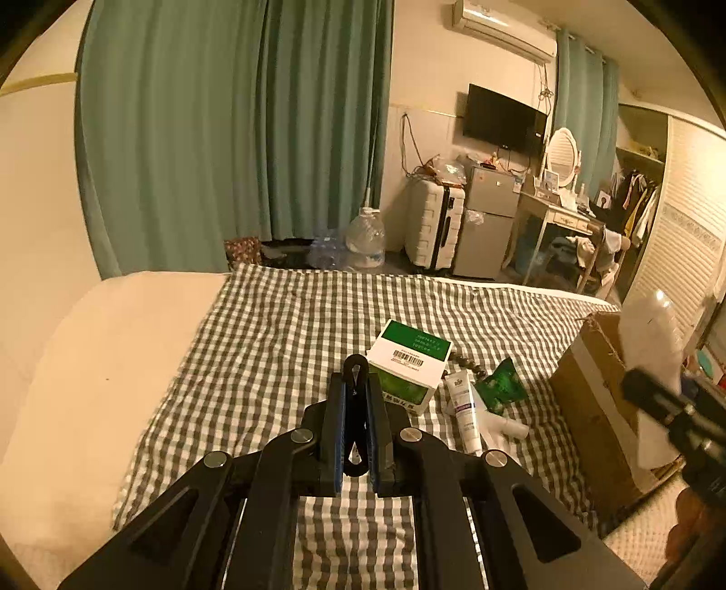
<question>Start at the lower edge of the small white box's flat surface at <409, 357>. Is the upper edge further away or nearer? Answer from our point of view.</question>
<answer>further away</answer>
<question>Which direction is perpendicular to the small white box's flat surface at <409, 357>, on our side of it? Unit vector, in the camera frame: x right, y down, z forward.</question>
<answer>[0.03, -0.71, -0.71]</answer>
